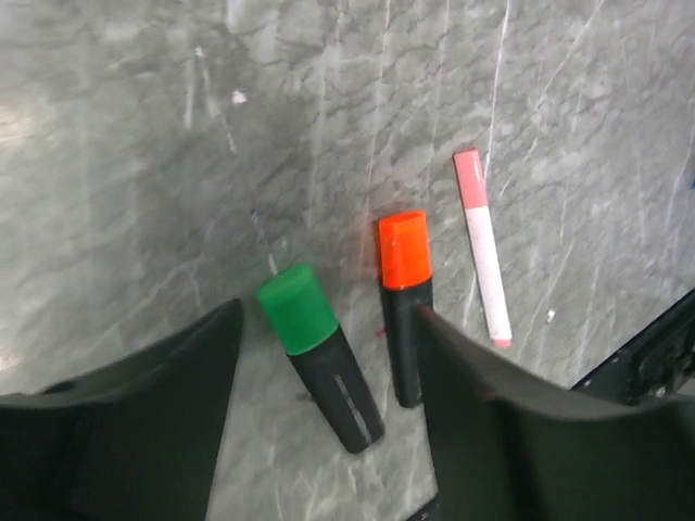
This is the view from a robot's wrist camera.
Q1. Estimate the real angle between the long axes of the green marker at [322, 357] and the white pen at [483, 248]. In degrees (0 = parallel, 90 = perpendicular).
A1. 5 degrees

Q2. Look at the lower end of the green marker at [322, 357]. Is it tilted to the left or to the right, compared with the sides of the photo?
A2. To the right

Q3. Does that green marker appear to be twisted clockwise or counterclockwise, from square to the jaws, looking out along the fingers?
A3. Counterclockwise

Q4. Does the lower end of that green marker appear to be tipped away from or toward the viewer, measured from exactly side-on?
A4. Away from the viewer

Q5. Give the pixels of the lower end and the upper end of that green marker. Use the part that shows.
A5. [370, 446] and [278, 272]

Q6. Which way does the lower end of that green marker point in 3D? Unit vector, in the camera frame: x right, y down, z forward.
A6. x=0.36, y=0.84, z=0.41

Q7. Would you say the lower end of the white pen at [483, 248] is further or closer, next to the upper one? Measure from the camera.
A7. Further

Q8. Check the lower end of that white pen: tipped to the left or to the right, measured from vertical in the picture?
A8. To the right

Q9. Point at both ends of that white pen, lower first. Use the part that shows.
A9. [502, 348] and [465, 149]

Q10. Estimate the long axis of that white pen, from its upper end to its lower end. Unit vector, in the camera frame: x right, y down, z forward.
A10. x=0.29, y=0.88, z=0.38

